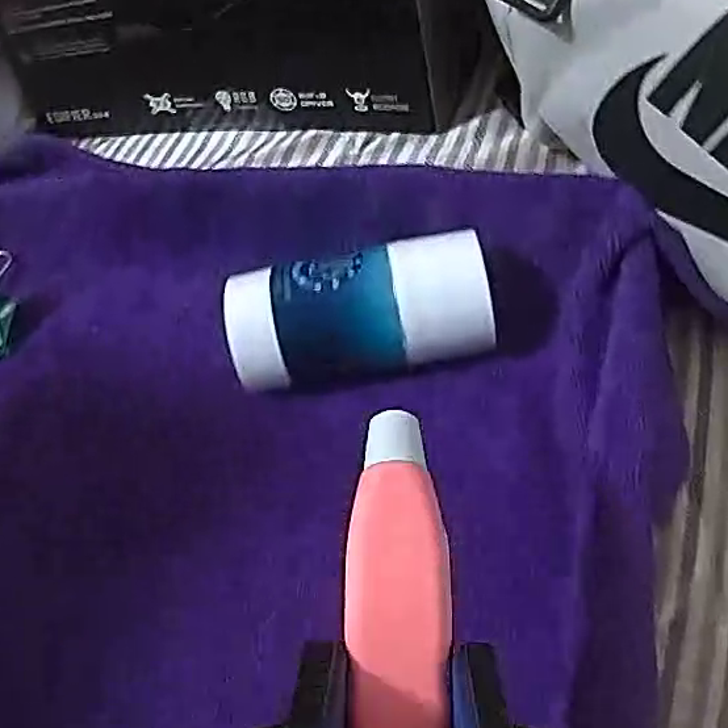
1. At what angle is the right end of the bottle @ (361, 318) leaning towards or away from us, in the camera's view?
5 degrees towards.
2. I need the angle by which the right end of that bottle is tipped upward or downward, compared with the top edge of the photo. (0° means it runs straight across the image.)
12 degrees up.
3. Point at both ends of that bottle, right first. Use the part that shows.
(495, 290) and (227, 348)
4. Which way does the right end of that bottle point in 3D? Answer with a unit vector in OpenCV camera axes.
(0.97, -0.21, -0.09)
